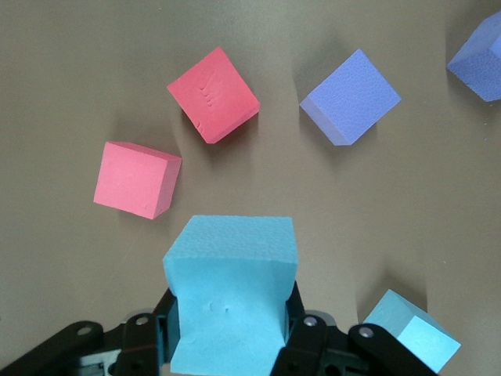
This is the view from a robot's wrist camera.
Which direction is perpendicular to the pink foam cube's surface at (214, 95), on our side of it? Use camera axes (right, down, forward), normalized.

x=0.00, y=0.15, z=-0.99

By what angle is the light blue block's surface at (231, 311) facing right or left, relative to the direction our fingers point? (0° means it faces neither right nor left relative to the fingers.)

Left by 2 deg.

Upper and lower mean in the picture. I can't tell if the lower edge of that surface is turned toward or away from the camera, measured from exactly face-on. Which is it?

Away.

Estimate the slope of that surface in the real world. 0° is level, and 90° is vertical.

2 deg.

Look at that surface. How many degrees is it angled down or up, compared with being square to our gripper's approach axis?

Down by 4 deg.

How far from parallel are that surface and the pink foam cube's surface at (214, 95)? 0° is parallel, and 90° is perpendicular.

3 deg.

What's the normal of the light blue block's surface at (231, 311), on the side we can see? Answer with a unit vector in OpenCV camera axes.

x=-0.05, y=0.15, z=-0.99

